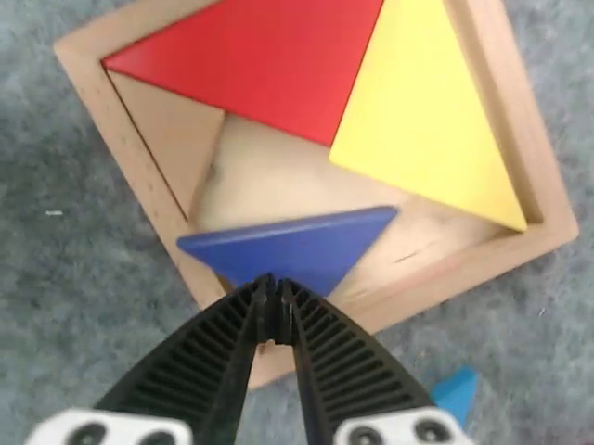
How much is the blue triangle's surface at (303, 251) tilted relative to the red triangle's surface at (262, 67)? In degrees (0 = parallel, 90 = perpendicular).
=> 5 degrees
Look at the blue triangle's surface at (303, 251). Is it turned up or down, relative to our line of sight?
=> down
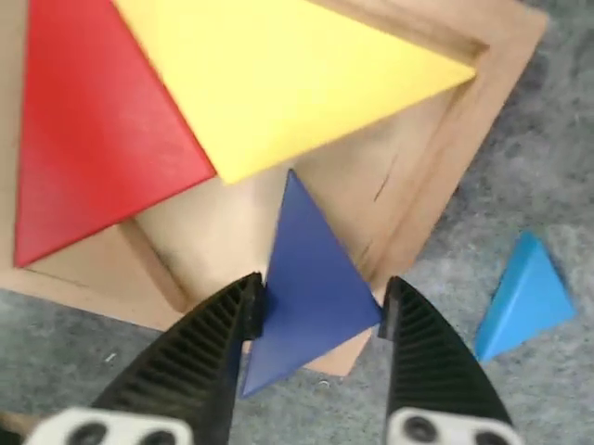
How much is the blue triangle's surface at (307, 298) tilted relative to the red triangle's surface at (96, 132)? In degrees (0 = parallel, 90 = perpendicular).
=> 16 degrees
